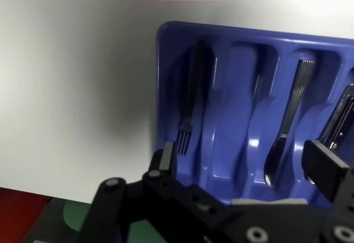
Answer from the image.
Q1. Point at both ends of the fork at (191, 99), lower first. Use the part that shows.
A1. (179, 155) and (202, 40)

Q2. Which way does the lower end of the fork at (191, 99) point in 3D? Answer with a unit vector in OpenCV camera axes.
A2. (-0.12, 0.73, 0.68)

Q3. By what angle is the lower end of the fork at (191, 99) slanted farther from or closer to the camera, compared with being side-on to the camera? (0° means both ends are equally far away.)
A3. 39 degrees farther from the camera

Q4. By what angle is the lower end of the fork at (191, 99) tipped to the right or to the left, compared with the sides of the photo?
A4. 11 degrees to the left

